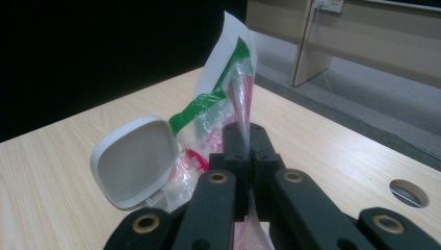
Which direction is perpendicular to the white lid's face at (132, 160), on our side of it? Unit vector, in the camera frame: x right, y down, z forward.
[0.78, 0.41, -0.48]
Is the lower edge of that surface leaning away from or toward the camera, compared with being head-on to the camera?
away from the camera
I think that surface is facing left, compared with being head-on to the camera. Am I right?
no
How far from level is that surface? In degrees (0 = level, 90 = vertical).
89°
